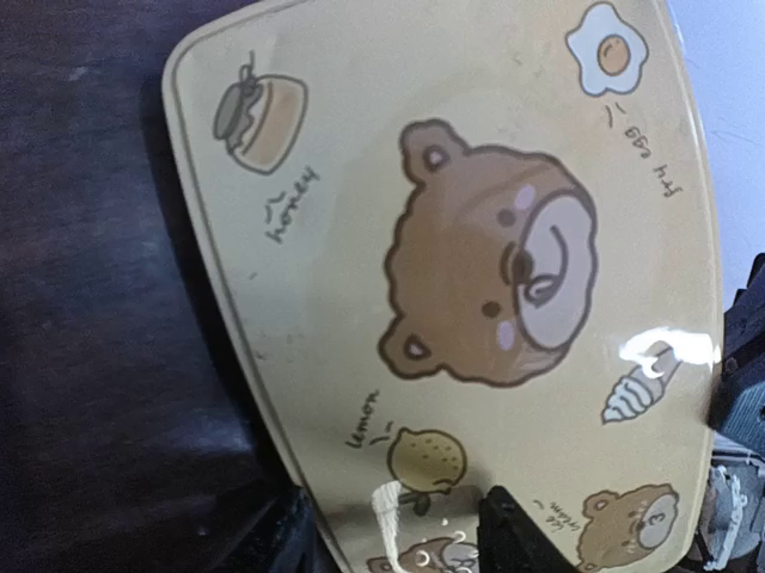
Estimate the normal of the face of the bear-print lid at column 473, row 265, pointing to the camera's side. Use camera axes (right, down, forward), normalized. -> [-0.01, 0.18, -0.98]
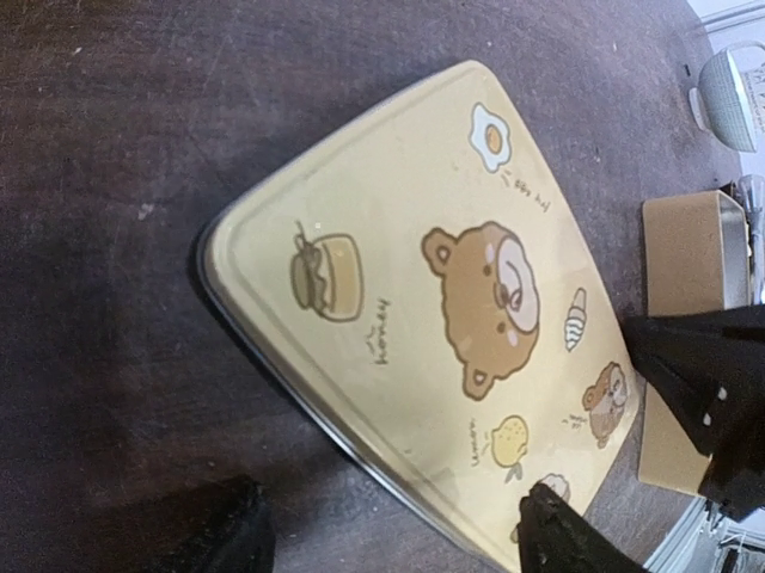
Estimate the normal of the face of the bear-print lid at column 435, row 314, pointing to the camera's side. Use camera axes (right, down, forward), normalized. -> [0.53, -0.04, -0.85]
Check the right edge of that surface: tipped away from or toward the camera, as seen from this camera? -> away from the camera
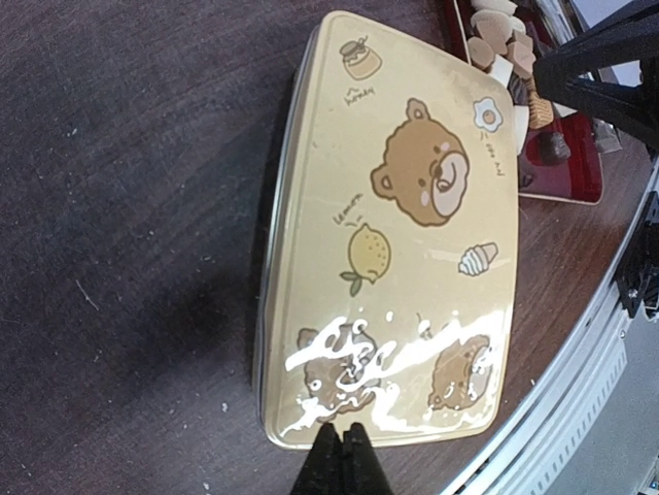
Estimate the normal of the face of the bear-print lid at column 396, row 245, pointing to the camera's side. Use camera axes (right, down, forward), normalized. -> [0.32, -0.07, -0.94]
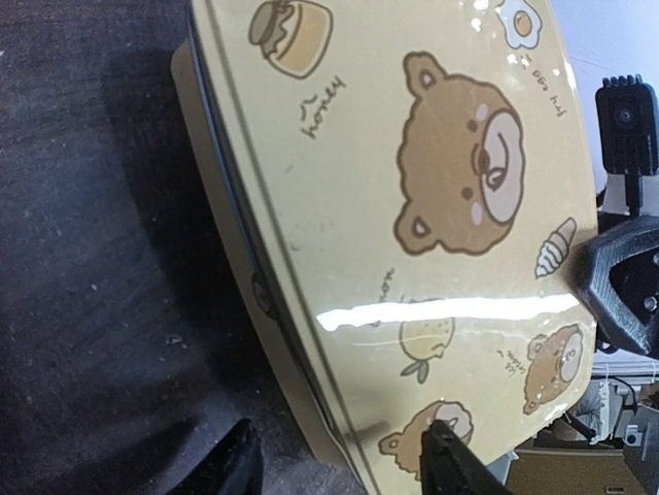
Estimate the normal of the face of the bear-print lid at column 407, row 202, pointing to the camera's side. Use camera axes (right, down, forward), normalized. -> [0.32, 0.16, -0.94]
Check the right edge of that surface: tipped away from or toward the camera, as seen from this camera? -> away from the camera
